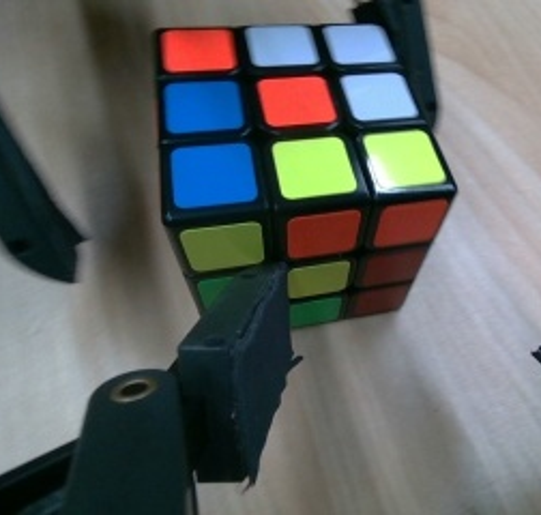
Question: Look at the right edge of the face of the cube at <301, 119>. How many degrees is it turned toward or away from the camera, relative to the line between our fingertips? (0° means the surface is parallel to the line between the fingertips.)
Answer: 7° away

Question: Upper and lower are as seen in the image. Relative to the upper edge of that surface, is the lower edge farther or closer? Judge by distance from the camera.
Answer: Closer

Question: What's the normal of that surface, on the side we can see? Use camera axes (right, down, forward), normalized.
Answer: [-0.07, -0.46, -0.88]

